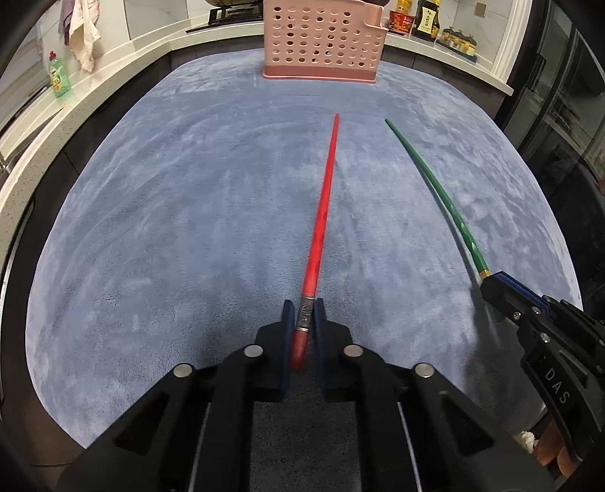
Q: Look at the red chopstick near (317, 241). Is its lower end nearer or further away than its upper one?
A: Nearer.
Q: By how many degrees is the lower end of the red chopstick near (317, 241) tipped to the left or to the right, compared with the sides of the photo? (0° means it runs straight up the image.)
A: Left by 10°.
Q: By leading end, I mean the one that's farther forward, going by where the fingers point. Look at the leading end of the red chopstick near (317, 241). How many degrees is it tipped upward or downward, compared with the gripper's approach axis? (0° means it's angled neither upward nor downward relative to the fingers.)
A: Up by 45°.
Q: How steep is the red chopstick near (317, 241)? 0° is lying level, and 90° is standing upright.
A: 1°.
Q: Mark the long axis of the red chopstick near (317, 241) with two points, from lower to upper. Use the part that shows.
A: (294, 368) and (337, 113)
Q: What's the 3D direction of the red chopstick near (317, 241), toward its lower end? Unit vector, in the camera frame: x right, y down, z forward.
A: x=-0.18, y=0.85, z=-0.49
